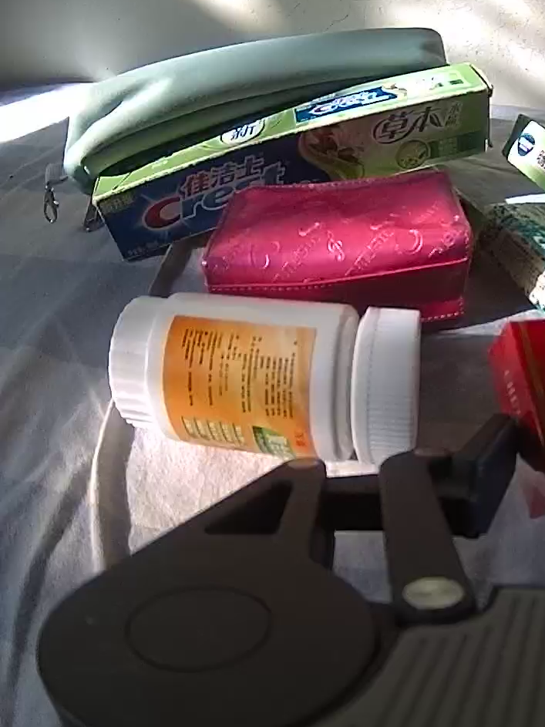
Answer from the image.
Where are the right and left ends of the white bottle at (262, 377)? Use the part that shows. (419, 402) and (110, 346)
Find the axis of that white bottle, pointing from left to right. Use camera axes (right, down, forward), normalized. x=0.95, y=0.14, z=-0.29
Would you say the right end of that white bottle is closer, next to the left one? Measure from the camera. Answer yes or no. yes
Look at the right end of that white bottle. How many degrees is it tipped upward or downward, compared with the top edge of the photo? 10° downward
